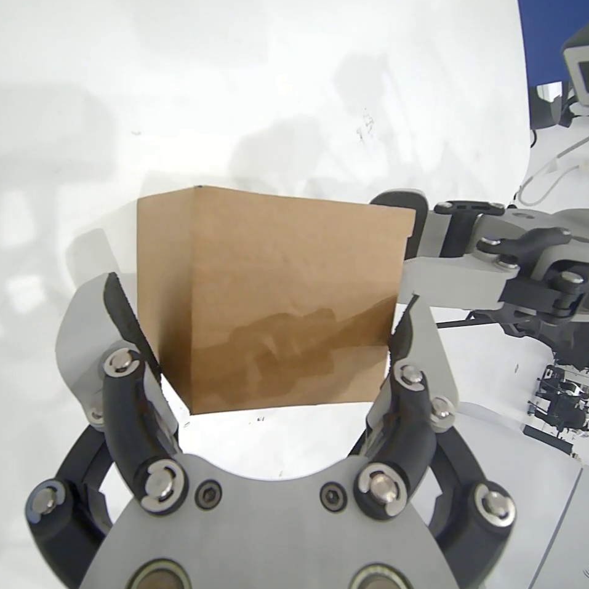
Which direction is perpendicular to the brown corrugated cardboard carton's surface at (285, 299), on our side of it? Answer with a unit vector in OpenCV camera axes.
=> x=0.35, y=0.23, z=-0.91
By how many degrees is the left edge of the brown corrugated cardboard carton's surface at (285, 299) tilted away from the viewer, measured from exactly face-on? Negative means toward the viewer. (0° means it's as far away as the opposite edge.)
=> -19
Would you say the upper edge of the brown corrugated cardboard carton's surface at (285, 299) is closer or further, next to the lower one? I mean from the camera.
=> Closer
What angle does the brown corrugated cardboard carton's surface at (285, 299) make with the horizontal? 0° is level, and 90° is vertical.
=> 21°
